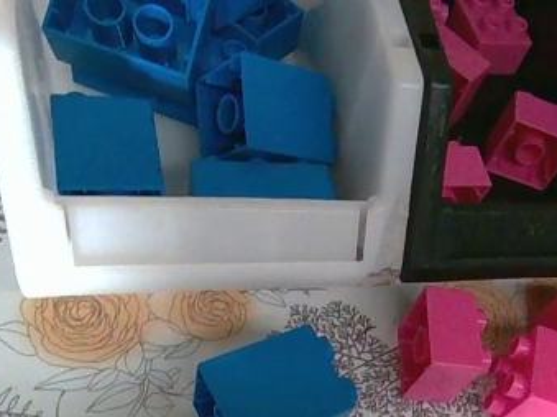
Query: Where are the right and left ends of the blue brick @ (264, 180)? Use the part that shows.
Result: (334, 185) and (190, 175)
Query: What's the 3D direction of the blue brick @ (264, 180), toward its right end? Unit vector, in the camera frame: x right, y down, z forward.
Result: (0.98, 0.03, 0.19)
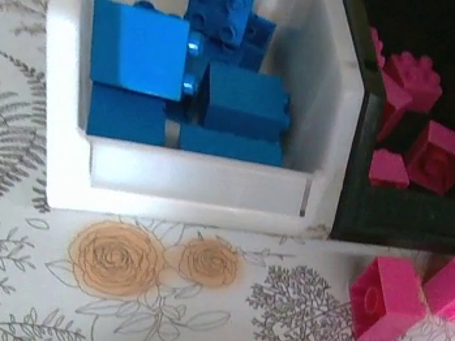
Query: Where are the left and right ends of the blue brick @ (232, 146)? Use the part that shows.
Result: (180, 136) and (283, 157)
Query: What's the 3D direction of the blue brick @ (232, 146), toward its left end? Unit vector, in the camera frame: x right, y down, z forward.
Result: (-0.98, -0.16, -0.13)
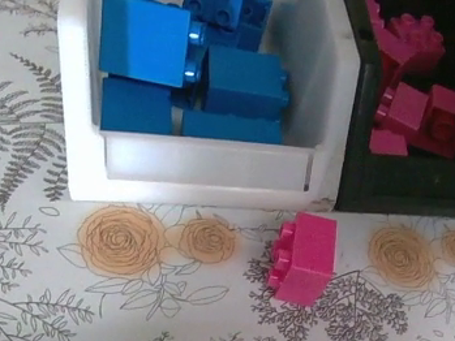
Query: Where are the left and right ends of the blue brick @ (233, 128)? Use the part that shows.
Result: (182, 122) and (283, 134)
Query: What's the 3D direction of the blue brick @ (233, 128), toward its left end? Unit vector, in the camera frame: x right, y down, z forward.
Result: (-0.99, -0.09, -0.11)
